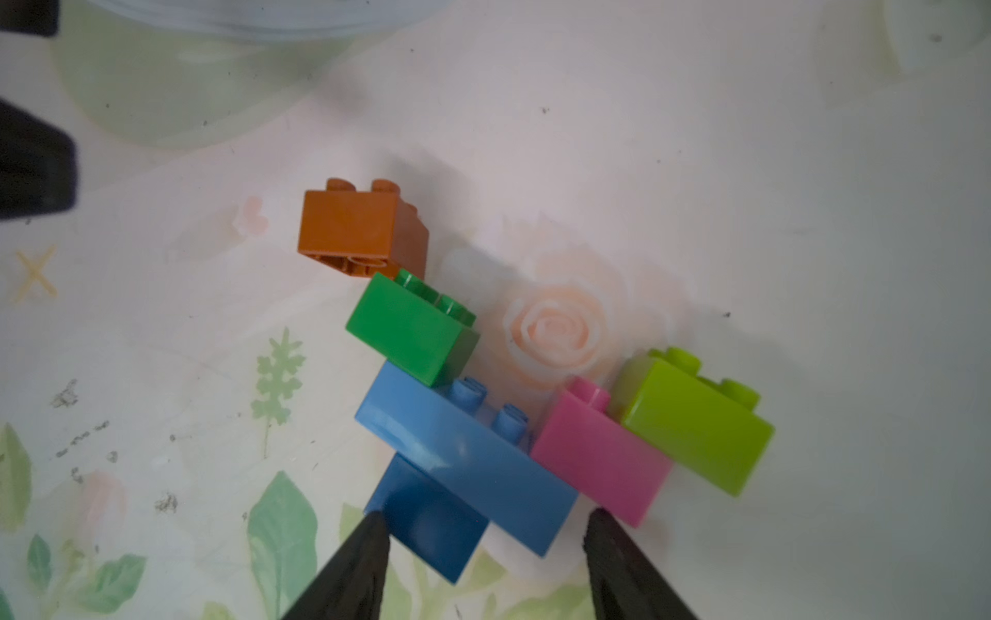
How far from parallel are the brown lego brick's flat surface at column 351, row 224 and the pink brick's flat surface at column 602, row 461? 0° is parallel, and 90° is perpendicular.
8 degrees

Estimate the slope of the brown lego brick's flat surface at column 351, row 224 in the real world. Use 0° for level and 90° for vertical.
2 degrees

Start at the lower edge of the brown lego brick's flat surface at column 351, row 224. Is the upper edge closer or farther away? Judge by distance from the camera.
farther away

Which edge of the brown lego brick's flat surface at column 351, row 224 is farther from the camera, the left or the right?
left

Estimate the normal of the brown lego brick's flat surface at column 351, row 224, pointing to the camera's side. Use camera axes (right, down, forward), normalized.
x=-0.15, y=-0.12, z=-0.98

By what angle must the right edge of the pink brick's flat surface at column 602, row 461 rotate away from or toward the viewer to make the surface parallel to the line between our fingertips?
turn it 4 degrees away from the viewer

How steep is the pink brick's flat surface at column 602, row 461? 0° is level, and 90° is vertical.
6 degrees

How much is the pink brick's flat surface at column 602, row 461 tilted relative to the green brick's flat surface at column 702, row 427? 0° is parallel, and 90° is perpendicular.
2 degrees

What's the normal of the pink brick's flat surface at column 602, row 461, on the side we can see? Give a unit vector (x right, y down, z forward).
x=-0.05, y=-0.04, z=-1.00

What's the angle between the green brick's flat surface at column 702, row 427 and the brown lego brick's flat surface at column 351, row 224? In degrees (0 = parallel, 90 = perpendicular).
5 degrees

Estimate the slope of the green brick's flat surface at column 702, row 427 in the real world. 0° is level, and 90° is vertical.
4 degrees

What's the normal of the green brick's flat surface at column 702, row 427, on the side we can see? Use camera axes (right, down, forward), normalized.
x=-0.09, y=-0.06, z=-0.99

